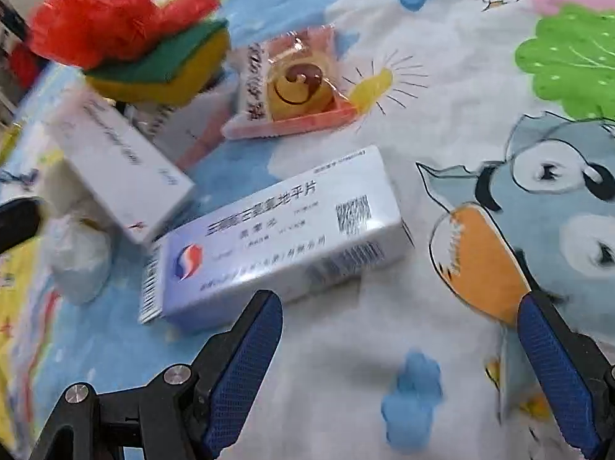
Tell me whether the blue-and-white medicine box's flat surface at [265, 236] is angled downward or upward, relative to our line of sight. up
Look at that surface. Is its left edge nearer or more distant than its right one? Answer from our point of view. more distant
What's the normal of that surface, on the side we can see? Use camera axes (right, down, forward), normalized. [-0.45, -0.52, -0.73]
